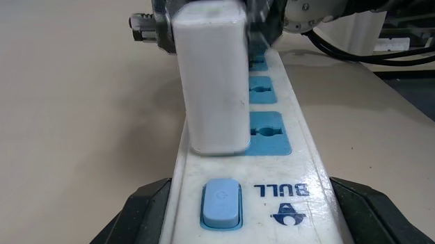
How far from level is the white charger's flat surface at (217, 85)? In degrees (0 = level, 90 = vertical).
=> 88°
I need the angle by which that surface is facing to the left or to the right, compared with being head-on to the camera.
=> 1° to the left
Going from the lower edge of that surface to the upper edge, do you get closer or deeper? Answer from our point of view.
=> closer
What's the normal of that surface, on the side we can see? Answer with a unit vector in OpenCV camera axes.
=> x=-0.02, y=0.52, z=-0.85
